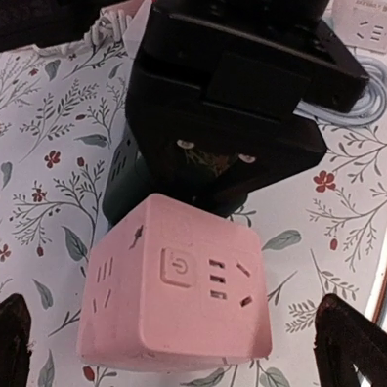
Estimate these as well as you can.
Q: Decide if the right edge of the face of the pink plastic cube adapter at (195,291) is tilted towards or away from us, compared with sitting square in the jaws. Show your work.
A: Normal (right, down, forward): (0.59, -0.44, -0.68)
Line between the fingertips: (1.00, 0.00, 0.06)
Result: Away
